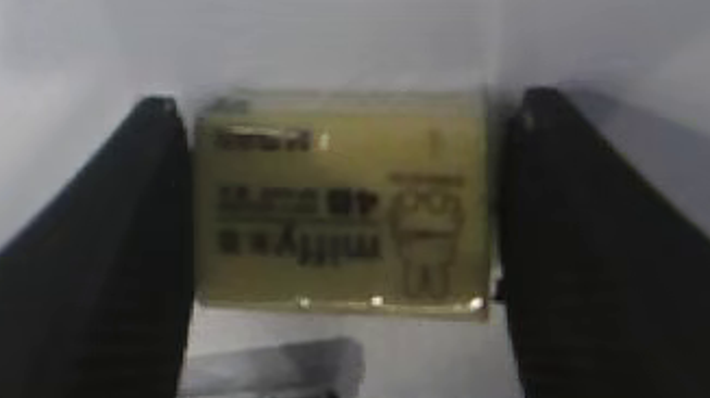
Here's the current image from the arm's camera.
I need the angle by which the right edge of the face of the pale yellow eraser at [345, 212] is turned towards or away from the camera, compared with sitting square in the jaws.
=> 9 degrees towards the camera.
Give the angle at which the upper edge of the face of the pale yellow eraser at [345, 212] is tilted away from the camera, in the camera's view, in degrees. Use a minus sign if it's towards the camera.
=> -17
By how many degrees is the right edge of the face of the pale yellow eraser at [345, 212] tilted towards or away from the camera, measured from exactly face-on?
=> 8 degrees towards the camera.
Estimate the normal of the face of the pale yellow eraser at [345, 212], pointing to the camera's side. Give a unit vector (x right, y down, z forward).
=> x=-0.12, y=0.28, z=-0.95
